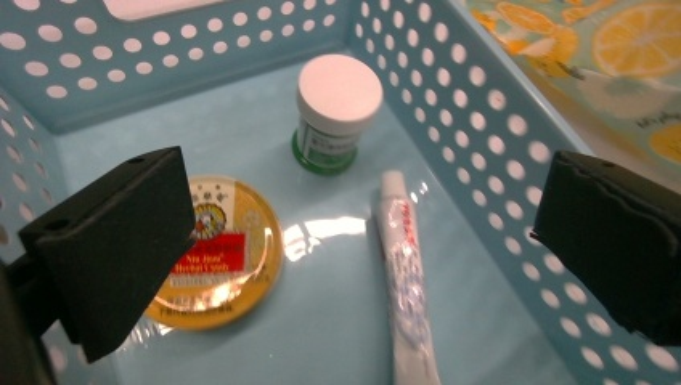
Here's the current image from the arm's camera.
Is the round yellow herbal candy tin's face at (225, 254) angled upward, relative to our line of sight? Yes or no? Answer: yes
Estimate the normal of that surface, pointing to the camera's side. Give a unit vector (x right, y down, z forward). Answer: (0.14, -0.40, -0.91)
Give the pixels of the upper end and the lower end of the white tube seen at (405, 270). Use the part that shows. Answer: (393, 170) and (418, 384)
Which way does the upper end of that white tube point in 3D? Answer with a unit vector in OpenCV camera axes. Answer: (-0.04, -0.91, 0.41)
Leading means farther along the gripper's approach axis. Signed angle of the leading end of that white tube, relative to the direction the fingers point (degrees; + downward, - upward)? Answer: -48
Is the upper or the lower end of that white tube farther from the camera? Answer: the upper end
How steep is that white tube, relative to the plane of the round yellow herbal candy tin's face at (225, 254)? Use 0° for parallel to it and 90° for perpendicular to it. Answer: 1°
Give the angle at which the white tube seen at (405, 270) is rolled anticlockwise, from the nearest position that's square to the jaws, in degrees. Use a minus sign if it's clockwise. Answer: 3
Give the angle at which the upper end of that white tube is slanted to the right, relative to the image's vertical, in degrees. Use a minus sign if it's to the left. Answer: -7
